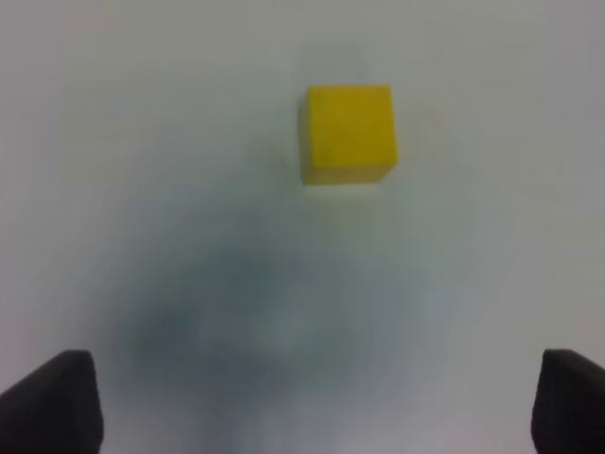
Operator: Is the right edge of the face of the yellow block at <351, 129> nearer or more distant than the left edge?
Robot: More distant
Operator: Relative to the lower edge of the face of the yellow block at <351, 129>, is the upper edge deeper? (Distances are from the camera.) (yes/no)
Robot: Yes
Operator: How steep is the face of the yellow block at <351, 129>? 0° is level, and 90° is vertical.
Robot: 0 degrees
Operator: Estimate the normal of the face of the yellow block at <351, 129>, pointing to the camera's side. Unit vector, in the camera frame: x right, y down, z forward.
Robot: [0.12, -0.13, -0.98]
